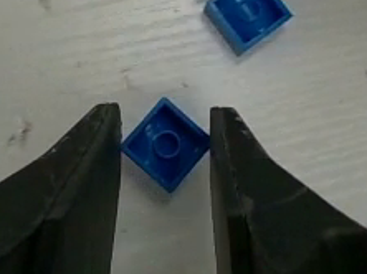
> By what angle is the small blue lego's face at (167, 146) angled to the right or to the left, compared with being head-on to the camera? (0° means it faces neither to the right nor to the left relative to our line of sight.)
6 degrees right.
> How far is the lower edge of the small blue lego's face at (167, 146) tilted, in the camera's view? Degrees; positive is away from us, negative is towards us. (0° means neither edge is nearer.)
-3
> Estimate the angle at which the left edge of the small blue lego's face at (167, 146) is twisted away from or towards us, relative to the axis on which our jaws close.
9 degrees towards.
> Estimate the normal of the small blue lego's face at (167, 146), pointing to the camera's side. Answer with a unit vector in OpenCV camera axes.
[0.12, -0.06, -0.99]
